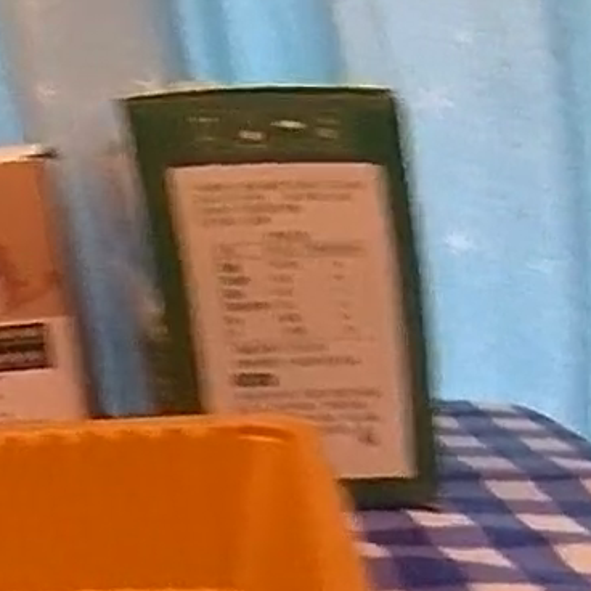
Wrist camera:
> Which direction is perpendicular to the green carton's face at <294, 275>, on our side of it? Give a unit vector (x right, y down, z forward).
(0.22, 0.09, -0.97)
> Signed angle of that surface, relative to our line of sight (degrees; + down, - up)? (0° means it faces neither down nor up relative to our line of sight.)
4
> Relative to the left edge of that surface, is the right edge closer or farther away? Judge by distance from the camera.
farther away
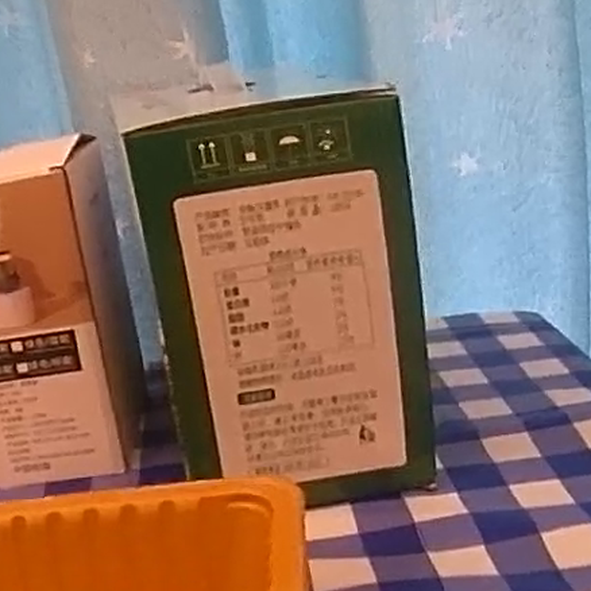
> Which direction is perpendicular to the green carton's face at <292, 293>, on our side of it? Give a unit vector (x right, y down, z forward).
(0.17, 0.26, -0.95)
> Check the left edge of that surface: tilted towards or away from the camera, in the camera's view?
towards the camera
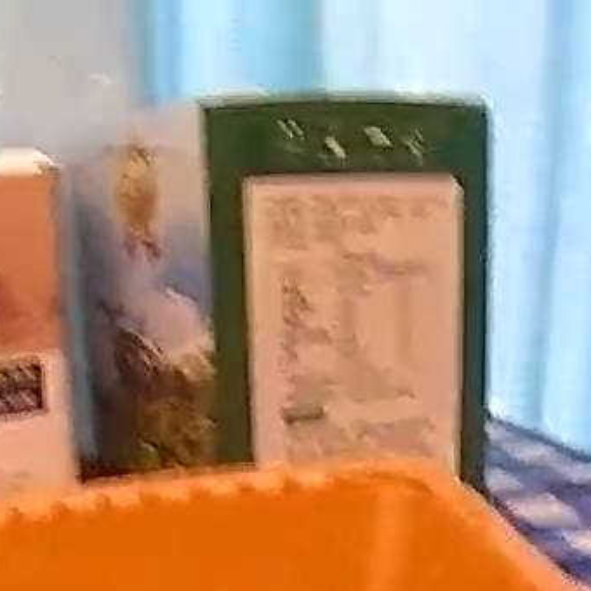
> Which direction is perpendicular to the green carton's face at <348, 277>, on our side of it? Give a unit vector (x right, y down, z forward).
(0.40, 0.10, -0.91)
